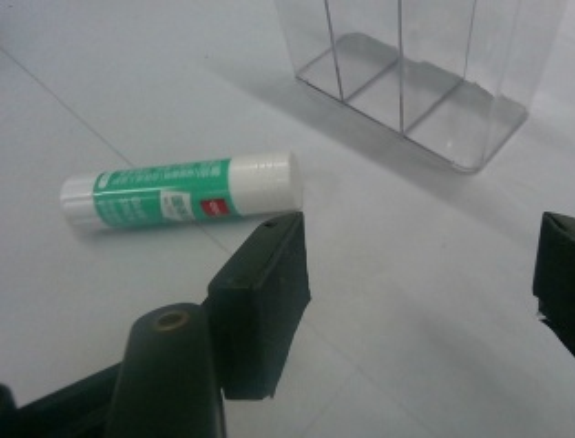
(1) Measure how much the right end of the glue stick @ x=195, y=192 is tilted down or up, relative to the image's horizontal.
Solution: up by 6°
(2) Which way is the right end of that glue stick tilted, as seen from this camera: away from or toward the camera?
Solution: toward
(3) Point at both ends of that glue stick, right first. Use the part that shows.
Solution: x=301, y=180 and x=61, y=207
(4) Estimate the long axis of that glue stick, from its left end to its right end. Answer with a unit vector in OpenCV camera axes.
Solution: (0.97, -0.11, -0.20)
